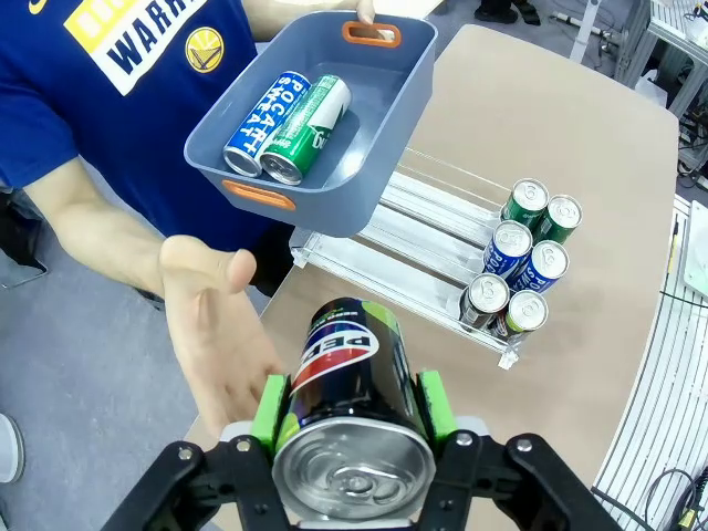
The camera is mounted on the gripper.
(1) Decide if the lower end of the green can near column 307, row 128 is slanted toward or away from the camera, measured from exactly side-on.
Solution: toward the camera
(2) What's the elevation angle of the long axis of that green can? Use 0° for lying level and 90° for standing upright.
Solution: 1°
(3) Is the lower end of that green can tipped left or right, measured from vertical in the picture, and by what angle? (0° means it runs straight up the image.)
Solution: 34° left
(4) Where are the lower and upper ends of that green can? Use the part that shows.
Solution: column 275, row 179 and column 341, row 79
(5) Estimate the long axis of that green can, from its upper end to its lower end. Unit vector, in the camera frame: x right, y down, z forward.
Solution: x=-0.43, y=0.86, z=-0.28
